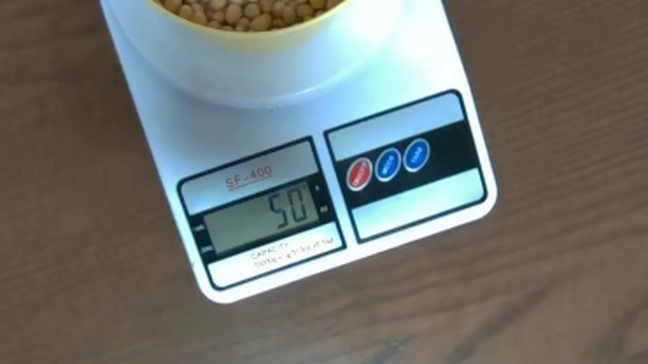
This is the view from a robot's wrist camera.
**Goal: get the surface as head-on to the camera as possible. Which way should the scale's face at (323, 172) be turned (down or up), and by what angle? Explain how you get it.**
Normal (right, down, forward): [0.11, -0.11, -0.99]
Result: turn it down by 7 deg

